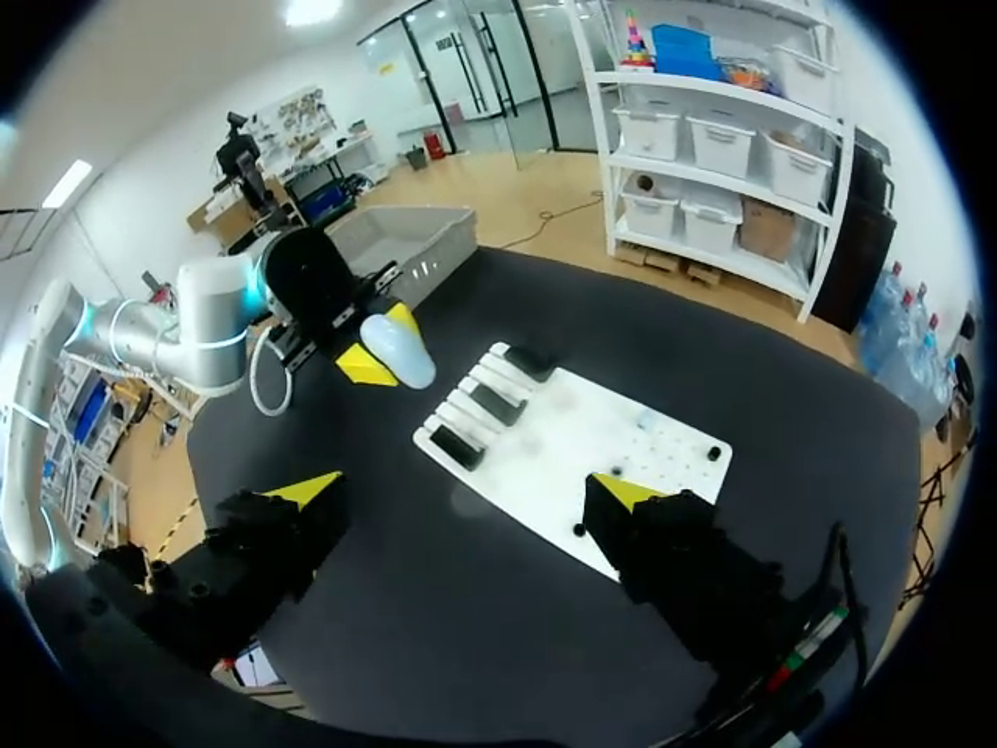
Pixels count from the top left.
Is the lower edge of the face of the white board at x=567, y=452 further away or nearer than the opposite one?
Nearer.
